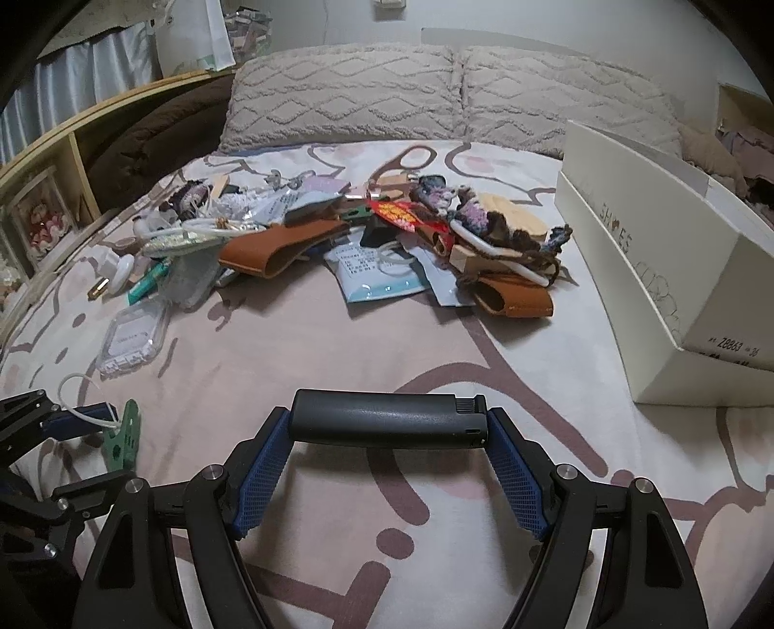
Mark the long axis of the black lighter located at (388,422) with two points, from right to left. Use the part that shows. (488,422) and (289,415)
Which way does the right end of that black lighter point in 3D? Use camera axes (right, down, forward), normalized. (1.00, 0.01, -0.08)
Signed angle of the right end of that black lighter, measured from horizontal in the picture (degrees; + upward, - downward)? -2
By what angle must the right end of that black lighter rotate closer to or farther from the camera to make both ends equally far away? Turn it 4° farther from the camera.
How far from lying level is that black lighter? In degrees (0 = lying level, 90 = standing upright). 0°.
